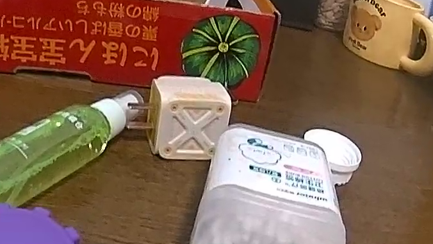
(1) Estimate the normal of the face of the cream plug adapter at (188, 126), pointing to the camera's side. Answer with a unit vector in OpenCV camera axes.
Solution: x=0.28, y=0.44, z=-0.85
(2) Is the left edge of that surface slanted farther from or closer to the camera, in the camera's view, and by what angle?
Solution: closer by 15 degrees
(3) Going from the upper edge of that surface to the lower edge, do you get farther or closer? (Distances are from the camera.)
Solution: farther
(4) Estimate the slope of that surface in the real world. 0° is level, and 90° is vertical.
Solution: 87 degrees
